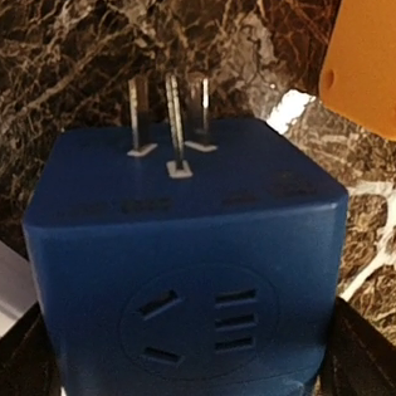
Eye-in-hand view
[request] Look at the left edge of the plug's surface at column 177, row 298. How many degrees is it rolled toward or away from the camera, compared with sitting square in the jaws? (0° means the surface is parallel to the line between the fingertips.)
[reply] toward by 7°
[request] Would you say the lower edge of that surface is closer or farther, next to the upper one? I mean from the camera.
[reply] farther
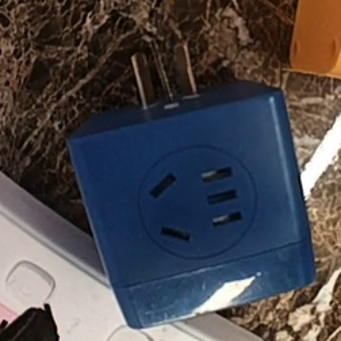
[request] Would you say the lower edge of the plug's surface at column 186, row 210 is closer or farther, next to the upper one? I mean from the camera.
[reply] farther
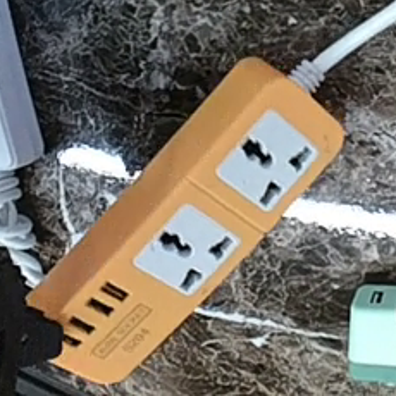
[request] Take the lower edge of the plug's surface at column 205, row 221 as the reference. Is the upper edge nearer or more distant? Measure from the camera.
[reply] nearer
